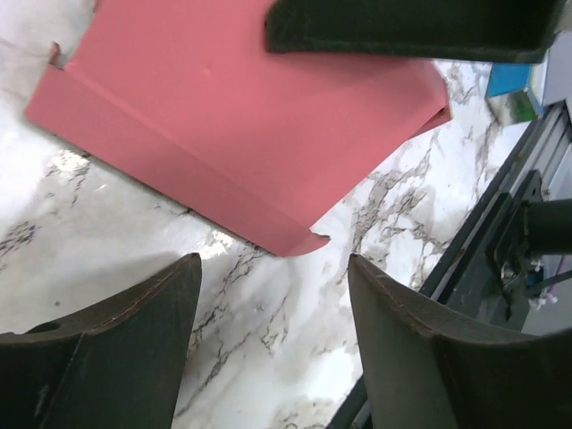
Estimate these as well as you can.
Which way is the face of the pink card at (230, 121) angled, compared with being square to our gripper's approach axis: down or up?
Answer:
up
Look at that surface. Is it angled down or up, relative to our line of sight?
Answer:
down
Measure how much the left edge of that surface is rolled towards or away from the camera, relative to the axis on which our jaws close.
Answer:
towards the camera by 8°
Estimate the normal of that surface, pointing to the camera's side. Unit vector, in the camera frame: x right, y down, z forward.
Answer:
[0.14, 0.63, -0.76]
